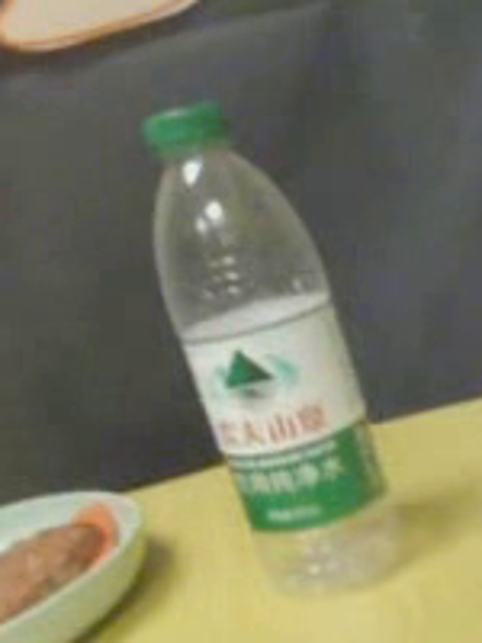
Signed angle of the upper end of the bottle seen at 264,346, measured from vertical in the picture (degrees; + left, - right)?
18
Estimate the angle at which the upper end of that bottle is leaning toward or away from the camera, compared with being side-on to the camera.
Toward by 4°.
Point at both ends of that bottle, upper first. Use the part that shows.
183,107 and 342,588
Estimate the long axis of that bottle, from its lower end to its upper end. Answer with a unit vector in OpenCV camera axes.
[-0.28, -0.96, -0.04]
